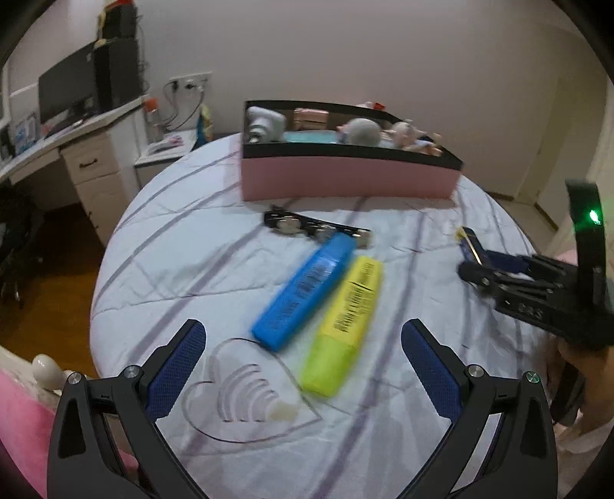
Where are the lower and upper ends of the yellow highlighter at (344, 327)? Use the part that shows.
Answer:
(313, 395) and (371, 257)
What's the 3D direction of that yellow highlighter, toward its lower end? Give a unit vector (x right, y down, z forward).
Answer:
(-0.42, 0.60, -0.69)
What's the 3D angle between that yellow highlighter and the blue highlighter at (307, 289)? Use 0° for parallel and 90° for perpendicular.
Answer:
9°
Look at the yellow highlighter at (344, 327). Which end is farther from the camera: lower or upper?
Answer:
upper
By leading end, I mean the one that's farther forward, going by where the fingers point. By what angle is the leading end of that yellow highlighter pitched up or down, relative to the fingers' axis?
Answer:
27° up
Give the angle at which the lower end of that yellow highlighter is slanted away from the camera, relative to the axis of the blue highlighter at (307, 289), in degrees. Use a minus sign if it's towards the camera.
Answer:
-4
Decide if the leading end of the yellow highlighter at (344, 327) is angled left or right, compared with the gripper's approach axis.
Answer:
right
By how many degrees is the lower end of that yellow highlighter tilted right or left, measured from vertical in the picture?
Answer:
23° left
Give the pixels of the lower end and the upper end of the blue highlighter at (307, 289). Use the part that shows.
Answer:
(261, 344) and (351, 233)
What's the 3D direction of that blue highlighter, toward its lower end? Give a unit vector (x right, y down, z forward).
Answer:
(-0.55, 0.58, -0.60)
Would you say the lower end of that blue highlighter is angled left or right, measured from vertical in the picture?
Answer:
left
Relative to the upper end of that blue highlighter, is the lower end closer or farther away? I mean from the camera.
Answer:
closer
